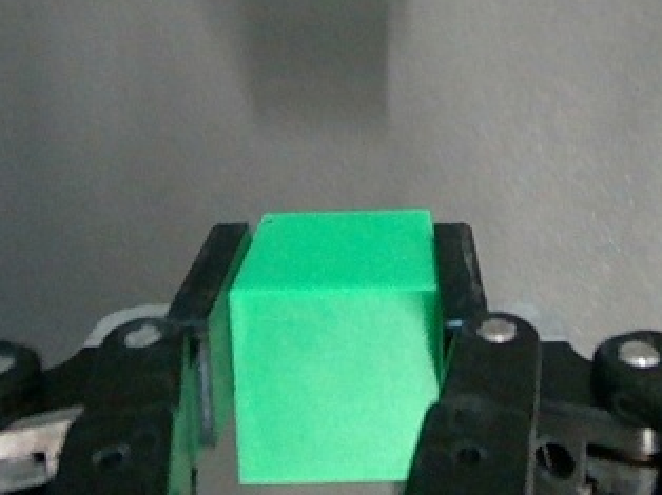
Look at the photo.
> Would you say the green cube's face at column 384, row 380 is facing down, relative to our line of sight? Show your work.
Normal (right, down, forward): (-0.11, 0.37, -0.92)
Result: yes
